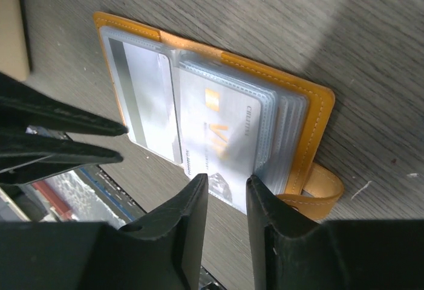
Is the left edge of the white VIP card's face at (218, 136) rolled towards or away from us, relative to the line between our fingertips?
Away.
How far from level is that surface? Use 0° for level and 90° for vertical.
1 deg.
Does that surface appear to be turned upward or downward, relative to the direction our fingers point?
Up.
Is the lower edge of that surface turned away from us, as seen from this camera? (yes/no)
Yes.
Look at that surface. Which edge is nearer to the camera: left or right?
Right.
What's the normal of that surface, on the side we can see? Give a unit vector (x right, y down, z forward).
[-0.64, 0.51, -0.58]
